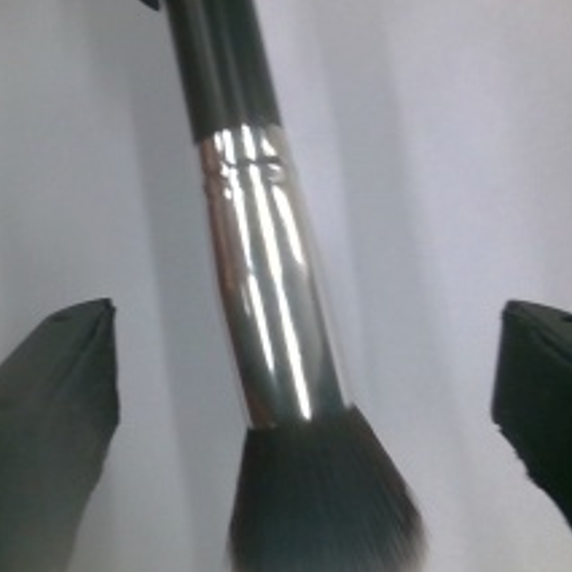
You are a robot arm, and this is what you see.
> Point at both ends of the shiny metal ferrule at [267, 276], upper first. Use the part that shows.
[239, 127] and [294, 422]
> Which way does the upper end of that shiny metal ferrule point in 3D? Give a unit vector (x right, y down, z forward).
[-0.18, -0.98, 0.12]
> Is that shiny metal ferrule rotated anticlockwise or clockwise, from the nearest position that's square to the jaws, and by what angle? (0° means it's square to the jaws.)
Anticlockwise by 11 degrees
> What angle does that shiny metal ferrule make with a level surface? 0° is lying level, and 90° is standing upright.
2 degrees
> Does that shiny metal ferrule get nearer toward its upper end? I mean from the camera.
No
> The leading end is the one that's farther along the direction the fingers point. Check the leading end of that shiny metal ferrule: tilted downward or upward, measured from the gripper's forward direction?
Upward
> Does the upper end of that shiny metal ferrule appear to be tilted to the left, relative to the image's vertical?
Yes
